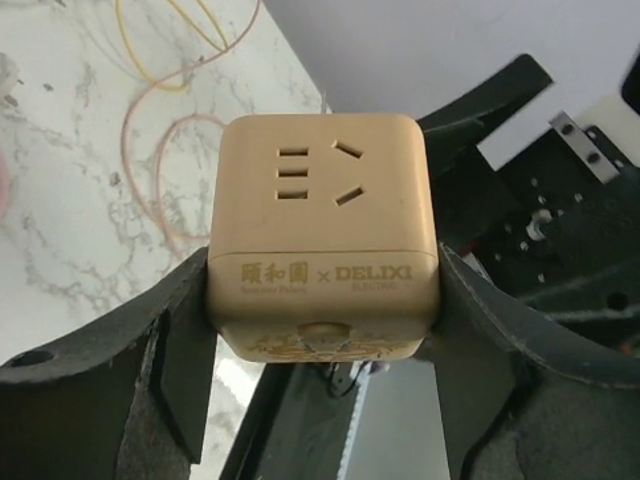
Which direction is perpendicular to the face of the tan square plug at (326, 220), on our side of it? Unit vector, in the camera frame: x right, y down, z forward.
x=-0.05, y=-0.42, z=-0.91
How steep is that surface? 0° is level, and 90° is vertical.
57°.
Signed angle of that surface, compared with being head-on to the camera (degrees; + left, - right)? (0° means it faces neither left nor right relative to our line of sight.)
2
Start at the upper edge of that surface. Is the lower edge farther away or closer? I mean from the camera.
Closer.
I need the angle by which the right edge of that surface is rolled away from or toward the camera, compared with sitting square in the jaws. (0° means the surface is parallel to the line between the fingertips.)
Toward by 1°.
